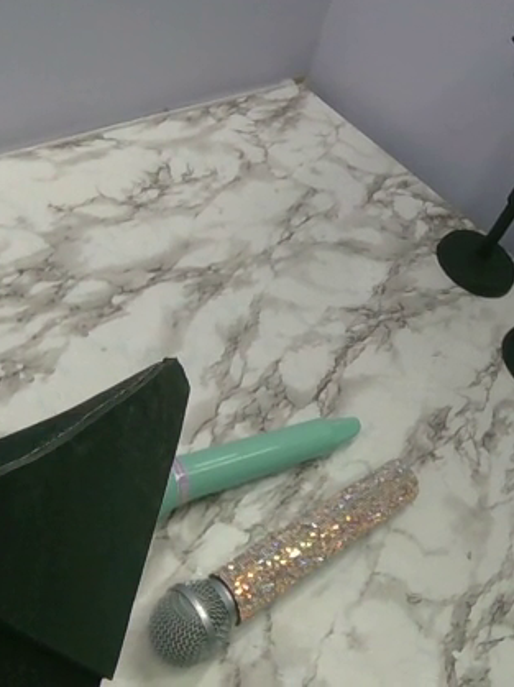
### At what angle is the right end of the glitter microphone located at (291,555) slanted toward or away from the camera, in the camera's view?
30° away from the camera.

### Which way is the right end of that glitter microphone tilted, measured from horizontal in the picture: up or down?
Up.

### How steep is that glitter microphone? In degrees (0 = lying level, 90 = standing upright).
3°.

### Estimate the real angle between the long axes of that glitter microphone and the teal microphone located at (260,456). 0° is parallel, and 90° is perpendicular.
10°.

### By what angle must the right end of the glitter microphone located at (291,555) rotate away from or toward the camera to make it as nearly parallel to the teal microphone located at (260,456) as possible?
Turn it 2° toward the camera.

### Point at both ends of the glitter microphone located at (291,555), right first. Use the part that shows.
(411,471) and (155,650)

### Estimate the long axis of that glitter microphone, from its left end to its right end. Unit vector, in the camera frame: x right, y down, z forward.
(0.78, -0.30, 0.55)

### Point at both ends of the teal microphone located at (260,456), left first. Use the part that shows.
(153,489) and (360,424)

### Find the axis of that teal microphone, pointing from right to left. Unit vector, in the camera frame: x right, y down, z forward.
(-0.86, 0.16, -0.48)

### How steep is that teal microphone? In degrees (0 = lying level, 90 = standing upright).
4°.

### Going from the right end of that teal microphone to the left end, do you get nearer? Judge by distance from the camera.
Yes.

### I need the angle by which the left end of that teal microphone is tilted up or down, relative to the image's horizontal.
18° down.

